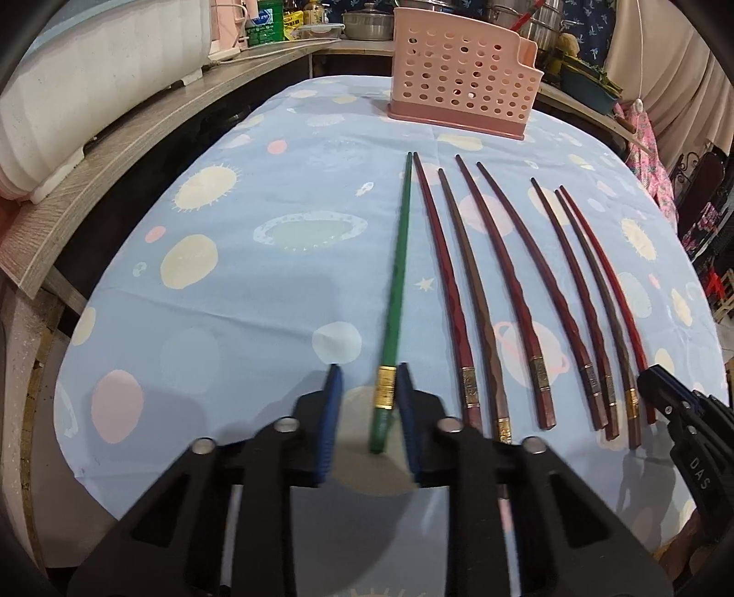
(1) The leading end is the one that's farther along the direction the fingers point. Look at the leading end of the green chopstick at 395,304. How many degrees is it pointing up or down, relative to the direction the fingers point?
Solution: Up by 43°
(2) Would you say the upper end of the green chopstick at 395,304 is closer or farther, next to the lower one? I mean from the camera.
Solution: Farther
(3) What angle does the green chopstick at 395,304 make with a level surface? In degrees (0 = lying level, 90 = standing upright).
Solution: 0°
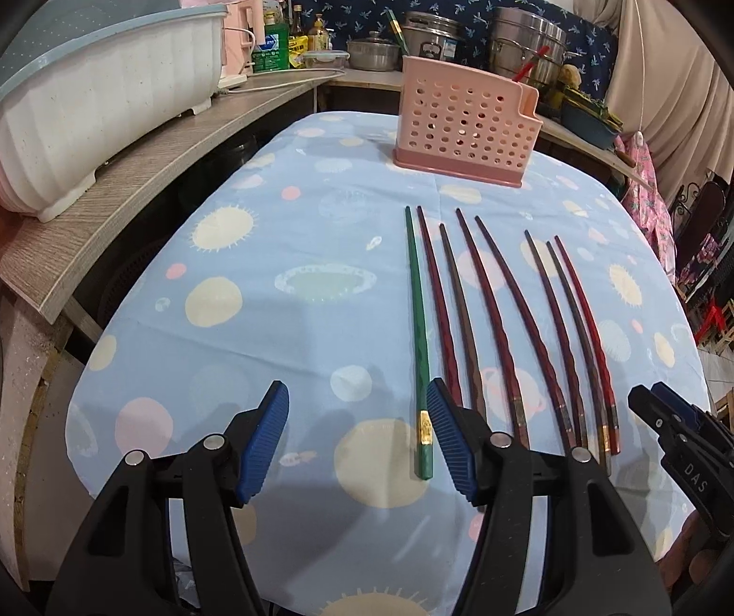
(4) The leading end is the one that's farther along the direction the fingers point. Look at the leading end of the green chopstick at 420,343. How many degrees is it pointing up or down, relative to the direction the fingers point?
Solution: Up by 38°
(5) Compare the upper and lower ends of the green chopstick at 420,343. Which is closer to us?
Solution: Lower
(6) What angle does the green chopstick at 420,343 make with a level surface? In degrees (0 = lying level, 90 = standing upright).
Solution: 1°
